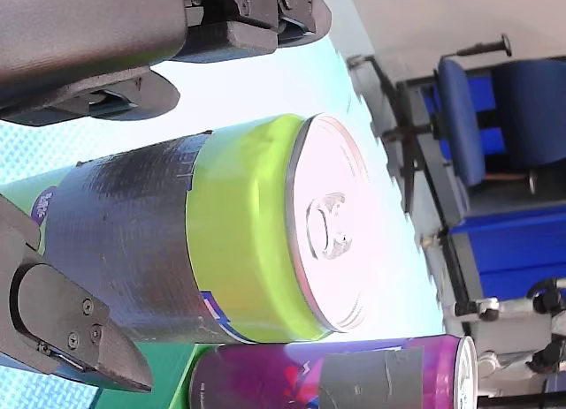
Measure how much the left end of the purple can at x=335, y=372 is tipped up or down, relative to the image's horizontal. down by 2 degrees
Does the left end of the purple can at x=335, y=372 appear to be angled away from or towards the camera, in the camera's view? away
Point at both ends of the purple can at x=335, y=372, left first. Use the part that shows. x=188, y=372 and x=477, y=363
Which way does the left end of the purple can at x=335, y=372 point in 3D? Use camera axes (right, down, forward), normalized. x=-0.88, y=0.14, z=0.44
